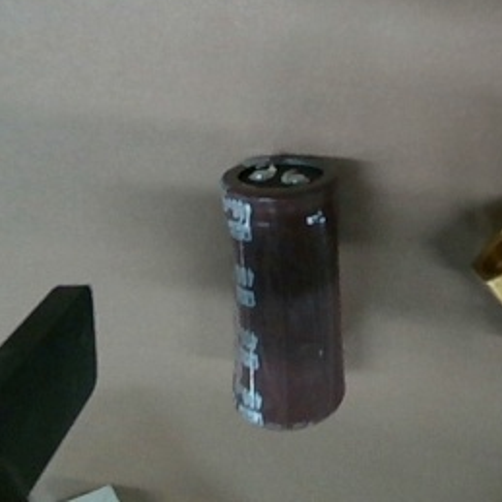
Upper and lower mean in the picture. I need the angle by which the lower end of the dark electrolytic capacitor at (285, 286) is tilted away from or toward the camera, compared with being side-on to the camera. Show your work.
Ends: lower (292, 428); upper (278, 156)
Axis, upper to lower (right, down, forward): x=0.07, y=0.92, z=0.38
Result: away by 26°
